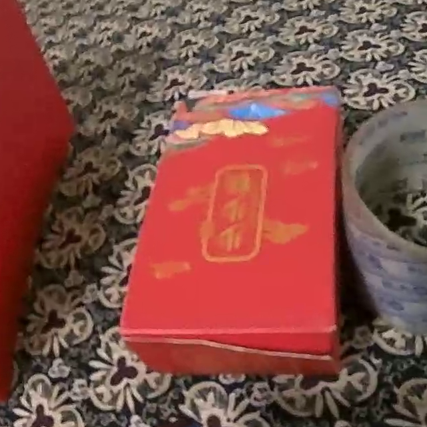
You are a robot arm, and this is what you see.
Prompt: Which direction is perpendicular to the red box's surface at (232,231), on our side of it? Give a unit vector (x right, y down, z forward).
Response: (-0.26, -0.59, -0.76)

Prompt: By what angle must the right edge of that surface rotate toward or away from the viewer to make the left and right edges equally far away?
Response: Turn it 16° away from the viewer

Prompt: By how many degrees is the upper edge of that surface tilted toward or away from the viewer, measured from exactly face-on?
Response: 35° away

